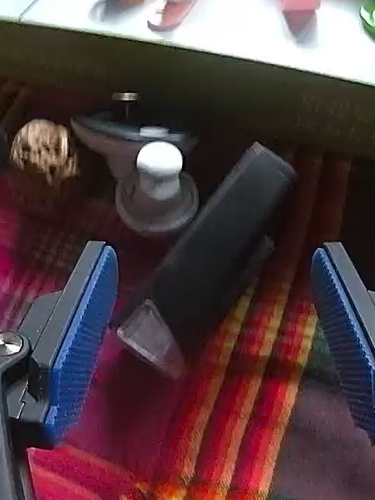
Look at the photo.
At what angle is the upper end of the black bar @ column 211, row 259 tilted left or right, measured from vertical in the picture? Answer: Right by 34°
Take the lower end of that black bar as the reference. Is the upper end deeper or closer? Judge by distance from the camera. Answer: Deeper
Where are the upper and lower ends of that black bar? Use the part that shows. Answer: column 278, row 155 and column 141, row 360
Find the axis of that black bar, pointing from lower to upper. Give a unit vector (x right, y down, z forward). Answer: [0.56, -0.82, 0.16]
